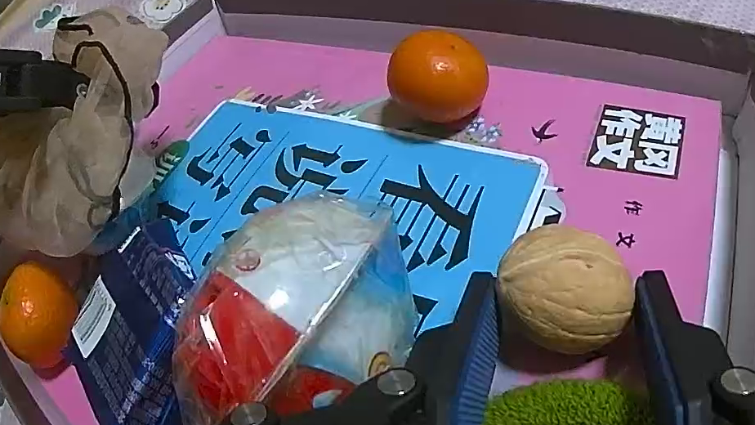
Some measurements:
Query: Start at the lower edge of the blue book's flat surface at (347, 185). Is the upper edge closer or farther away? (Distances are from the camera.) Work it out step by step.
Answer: Normal (right, down, forward): [-0.28, -0.62, -0.74]
Result: farther away
